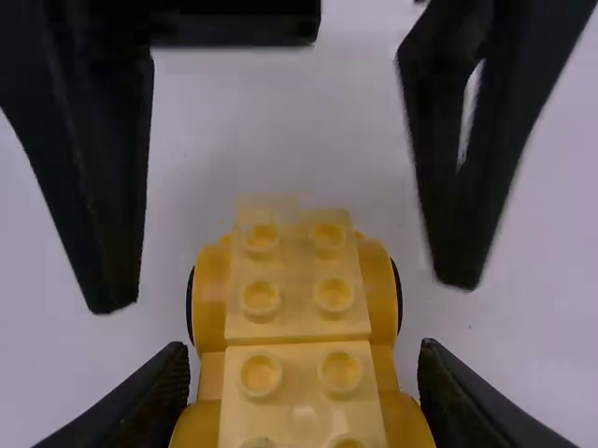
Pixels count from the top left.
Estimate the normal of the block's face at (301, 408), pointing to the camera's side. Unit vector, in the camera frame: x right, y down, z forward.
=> (-0.01, -0.64, -0.77)
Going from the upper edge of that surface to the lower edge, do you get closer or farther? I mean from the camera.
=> Closer.
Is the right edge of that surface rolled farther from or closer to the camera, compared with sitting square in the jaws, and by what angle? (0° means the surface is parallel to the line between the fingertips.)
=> Farther by 1°.
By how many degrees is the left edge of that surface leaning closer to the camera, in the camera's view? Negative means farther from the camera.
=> 0
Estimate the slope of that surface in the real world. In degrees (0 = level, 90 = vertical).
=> 1°.
